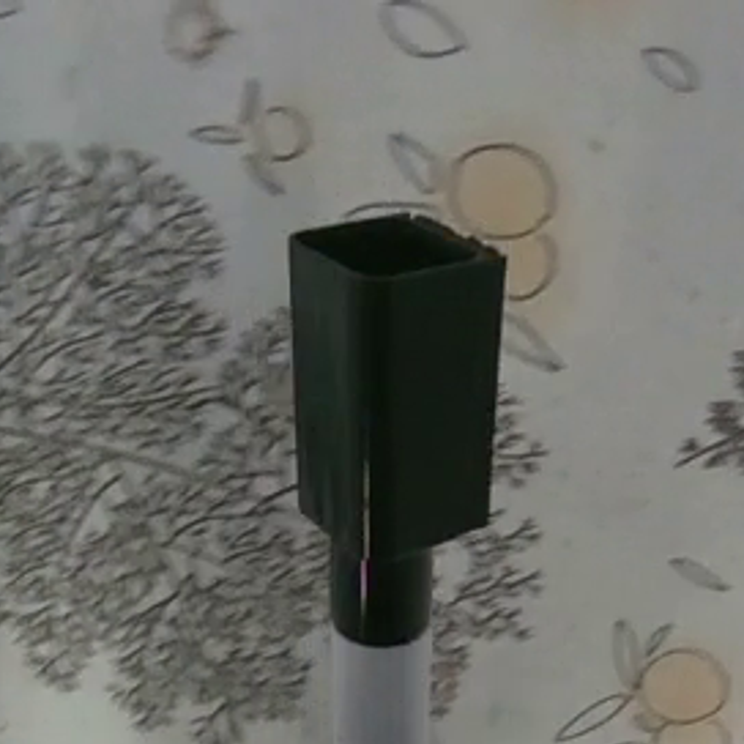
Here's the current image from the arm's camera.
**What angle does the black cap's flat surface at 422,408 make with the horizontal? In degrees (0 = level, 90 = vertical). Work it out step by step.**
Normal (right, down, forward): x=0.46, y=0.33, z=-0.83
Up: x=-0.18, y=0.13, z=-0.97
Result: 40 degrees

